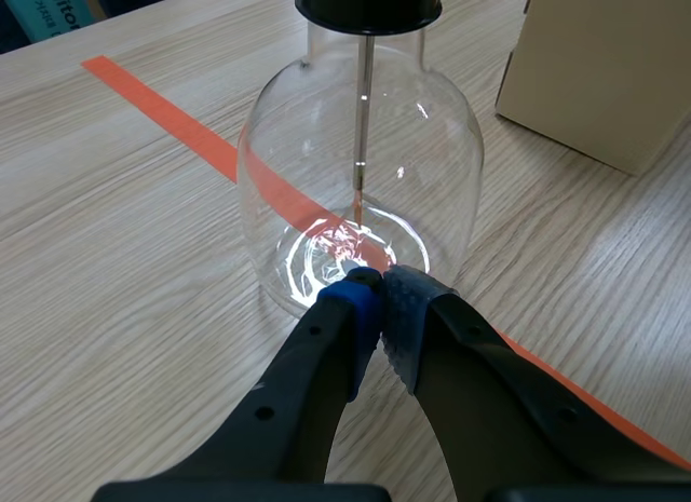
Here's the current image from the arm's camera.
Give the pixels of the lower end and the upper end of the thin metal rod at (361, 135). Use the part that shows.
(356, 224) and (366, 35)
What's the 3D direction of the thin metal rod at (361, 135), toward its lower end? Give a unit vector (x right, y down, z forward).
x=-0.03, y=0.84, z=0.54
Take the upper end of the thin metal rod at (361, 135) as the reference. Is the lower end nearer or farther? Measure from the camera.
Farther.
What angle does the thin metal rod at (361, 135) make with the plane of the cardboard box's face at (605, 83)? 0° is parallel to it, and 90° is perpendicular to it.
14 degrees.
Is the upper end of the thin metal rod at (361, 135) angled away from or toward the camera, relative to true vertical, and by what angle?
Away by 17 degrees.
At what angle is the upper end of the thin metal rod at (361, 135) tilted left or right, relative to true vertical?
Right by 2 degrees.
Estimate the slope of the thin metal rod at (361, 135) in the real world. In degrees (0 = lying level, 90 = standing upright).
72 degrees.
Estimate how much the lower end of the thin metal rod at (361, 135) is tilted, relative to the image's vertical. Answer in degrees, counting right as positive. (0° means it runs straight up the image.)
-3
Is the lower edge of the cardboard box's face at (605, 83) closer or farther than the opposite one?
Farther.
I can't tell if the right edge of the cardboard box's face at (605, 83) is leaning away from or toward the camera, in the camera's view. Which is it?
Toward.
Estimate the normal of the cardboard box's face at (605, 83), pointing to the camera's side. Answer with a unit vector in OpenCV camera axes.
x=-0.67, y=0.57, z=-0.48
